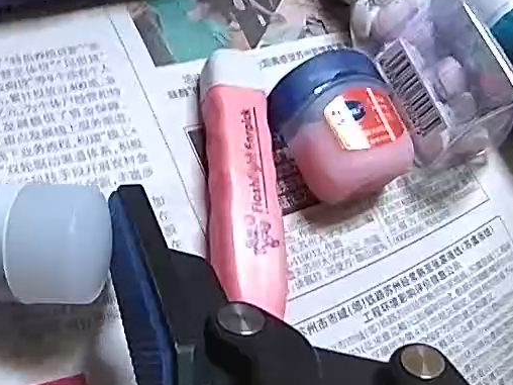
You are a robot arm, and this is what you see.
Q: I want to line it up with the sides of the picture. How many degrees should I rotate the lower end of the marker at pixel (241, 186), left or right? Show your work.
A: Ends: lower (254, 321); upper (221, 52)
Result: turn it 7° left
